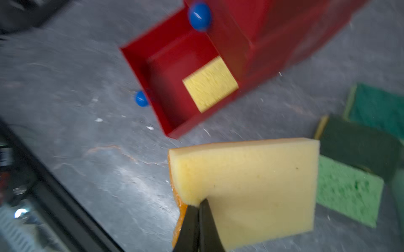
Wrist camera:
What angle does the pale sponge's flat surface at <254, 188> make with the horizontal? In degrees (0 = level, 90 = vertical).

21 degrees.

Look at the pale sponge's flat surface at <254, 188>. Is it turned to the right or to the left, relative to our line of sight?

Right.

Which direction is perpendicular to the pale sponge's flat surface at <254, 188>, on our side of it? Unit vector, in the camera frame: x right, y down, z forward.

(0.20, 0.06, -0.98)

